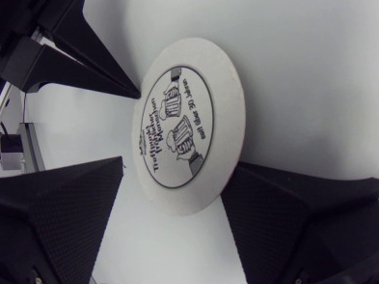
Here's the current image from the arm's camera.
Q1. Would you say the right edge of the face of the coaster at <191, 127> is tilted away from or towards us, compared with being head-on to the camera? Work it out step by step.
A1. Normal (right, down, forward): [-0.72, -0.03, -0.69]
Result: towards

